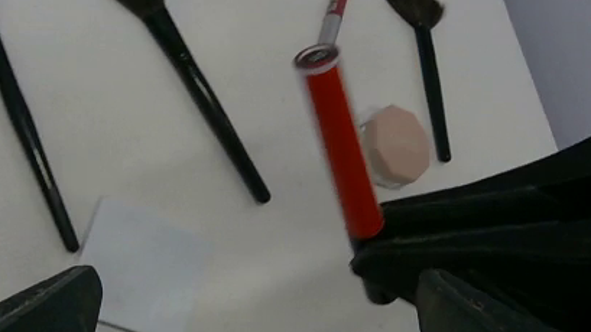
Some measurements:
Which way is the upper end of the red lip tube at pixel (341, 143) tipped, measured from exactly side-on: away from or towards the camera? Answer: Towards.
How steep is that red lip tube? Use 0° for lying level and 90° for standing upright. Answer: 31°.
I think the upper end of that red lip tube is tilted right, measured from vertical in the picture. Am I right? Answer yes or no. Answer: No.
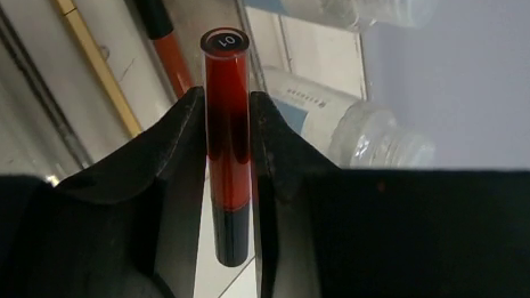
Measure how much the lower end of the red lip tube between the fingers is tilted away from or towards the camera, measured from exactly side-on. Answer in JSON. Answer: {"direction": "away", "degrees": 45}
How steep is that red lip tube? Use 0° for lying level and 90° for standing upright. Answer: 6°.
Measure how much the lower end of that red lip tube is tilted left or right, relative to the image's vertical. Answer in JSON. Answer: {"direction": "right", "degrees": 4}
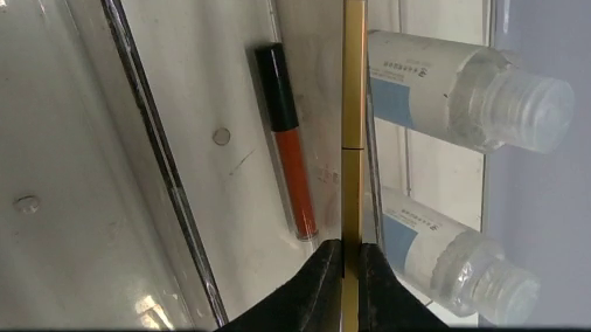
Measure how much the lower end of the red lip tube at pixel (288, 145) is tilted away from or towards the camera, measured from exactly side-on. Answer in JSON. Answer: {"direction": "away", "degrees": 28}
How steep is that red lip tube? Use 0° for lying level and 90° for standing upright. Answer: 2°.
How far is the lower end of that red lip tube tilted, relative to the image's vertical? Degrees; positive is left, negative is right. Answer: -12
